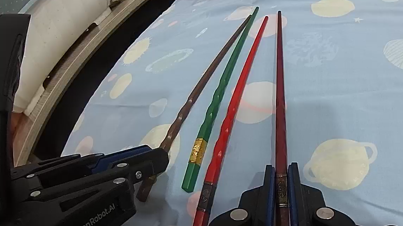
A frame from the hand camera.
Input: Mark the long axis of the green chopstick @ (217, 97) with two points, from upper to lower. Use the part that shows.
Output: (257, 7) and (186, 191)
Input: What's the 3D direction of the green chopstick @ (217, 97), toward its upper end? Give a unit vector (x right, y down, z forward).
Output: (0.32, -0.80, 0.50)
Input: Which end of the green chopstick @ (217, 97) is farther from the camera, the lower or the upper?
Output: upper
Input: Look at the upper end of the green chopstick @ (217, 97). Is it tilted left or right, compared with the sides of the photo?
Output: right
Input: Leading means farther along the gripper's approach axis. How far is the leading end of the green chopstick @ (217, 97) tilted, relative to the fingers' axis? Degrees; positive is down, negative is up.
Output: -41
